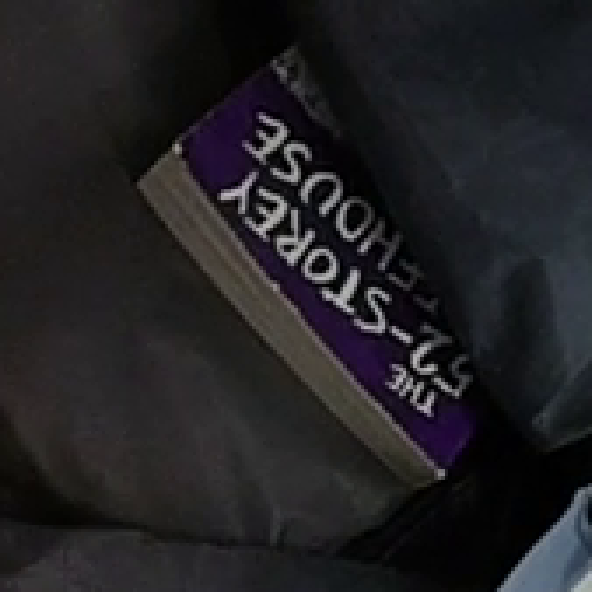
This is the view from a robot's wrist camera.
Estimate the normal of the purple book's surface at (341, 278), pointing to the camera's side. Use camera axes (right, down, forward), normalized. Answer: x=0.51, y=-0.28, z=-0.81
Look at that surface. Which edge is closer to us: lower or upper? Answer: The lower edge.
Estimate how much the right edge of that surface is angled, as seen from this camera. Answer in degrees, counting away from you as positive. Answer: 34
